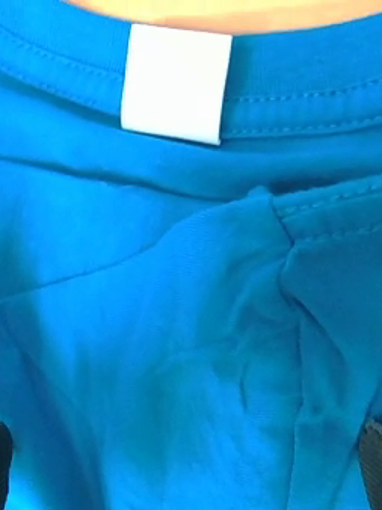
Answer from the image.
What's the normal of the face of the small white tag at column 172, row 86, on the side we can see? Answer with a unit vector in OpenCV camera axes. [-0.32, 0.08, -0.95]
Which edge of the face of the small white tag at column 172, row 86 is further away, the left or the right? Left
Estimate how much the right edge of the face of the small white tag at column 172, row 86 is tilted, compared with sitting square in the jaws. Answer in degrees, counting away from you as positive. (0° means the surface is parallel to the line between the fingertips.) -18
